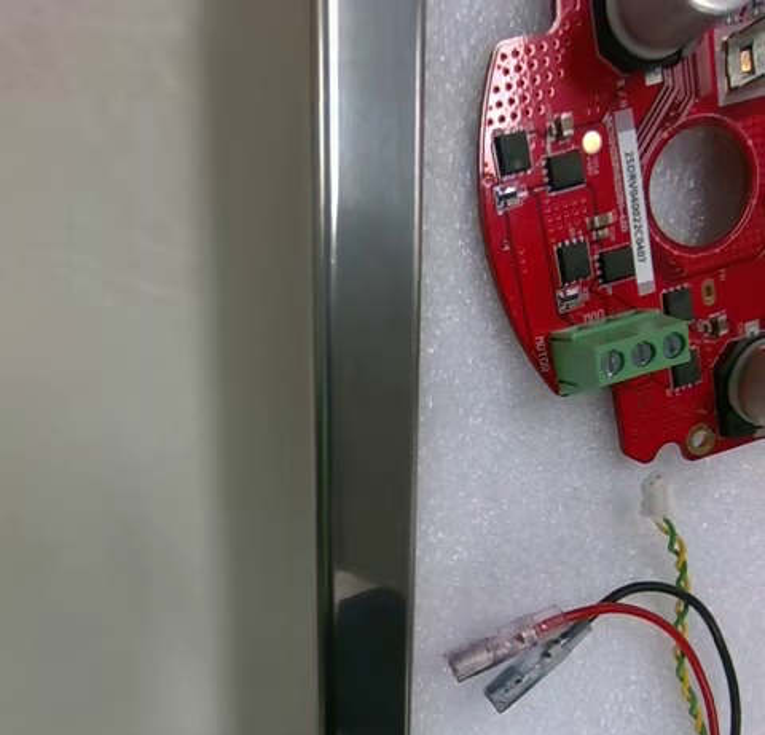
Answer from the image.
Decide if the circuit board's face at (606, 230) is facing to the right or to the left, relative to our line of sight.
right
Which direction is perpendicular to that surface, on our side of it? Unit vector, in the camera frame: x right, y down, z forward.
x=0.21, y=0.03, z=-0.98
